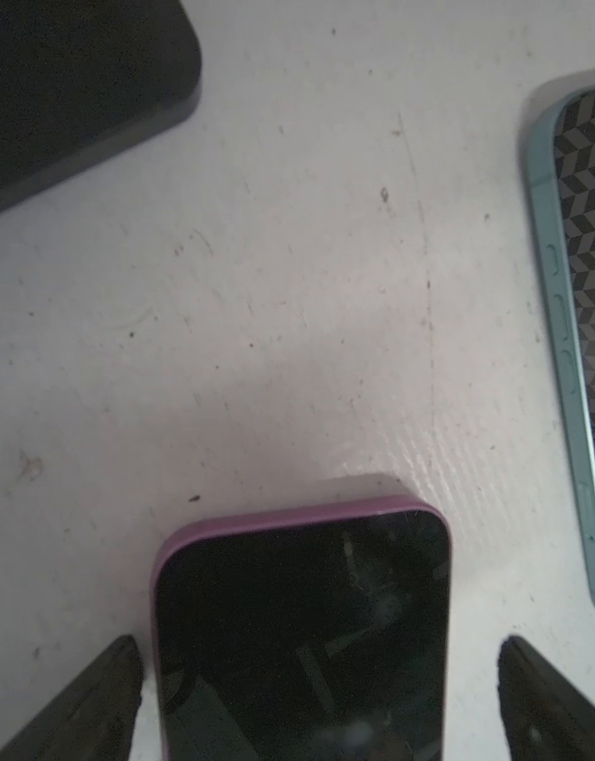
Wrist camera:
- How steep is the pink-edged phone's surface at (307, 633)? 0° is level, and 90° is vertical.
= 1 deg
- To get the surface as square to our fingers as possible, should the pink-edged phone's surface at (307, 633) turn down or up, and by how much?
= turn it down by 18 deg
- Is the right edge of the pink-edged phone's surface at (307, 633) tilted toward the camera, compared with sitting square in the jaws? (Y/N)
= N
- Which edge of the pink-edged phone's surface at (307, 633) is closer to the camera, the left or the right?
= the left edge
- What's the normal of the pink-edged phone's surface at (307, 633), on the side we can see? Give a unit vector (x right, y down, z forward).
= (0.25, 0.07, -0.97)
